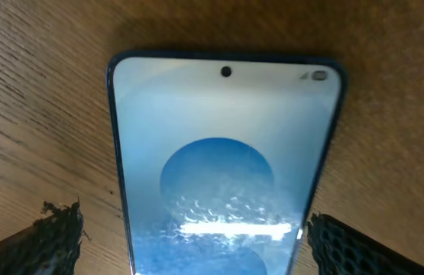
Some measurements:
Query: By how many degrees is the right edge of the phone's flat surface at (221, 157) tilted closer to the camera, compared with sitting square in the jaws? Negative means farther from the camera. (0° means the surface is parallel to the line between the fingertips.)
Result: 0
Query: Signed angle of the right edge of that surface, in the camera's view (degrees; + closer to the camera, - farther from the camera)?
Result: -5
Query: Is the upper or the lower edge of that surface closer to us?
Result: The upper edge
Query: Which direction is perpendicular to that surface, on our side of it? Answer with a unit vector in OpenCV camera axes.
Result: [0.04, 0.41, -0.91]
